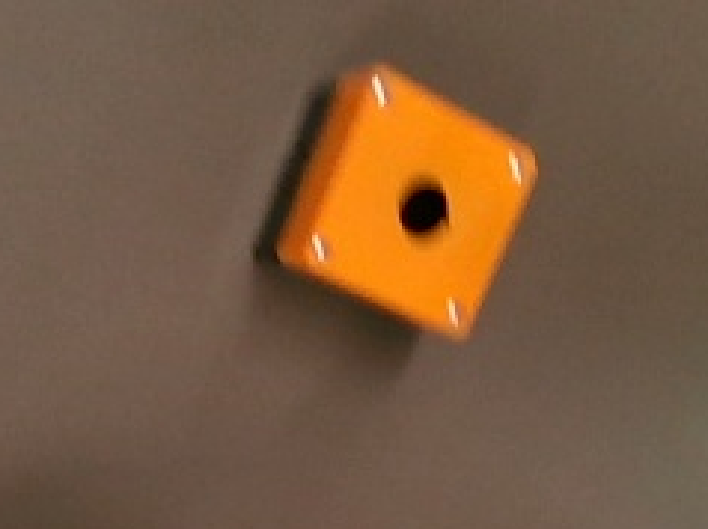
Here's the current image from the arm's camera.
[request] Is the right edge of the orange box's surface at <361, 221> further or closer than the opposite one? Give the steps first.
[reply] Normal (right, down, forward): [0.41, 0.04, -0.91]
Result: further
